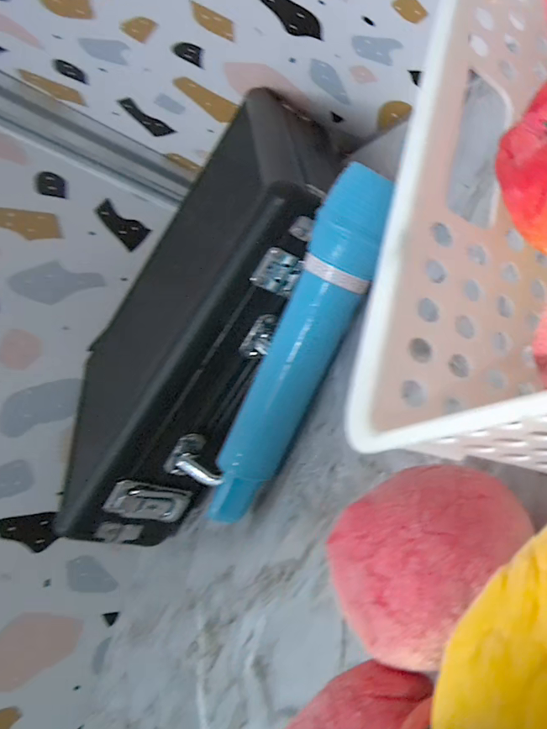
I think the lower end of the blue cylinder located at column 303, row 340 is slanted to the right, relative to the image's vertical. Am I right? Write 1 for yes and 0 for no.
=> 0
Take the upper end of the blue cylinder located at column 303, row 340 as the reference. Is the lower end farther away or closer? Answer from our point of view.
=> farther away
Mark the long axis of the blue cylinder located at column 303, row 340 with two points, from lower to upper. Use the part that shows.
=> column 223, row 522 and column 376, row 173
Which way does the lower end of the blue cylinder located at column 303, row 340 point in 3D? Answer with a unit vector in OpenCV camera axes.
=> x=-0.35, y=0.89, z=0.30
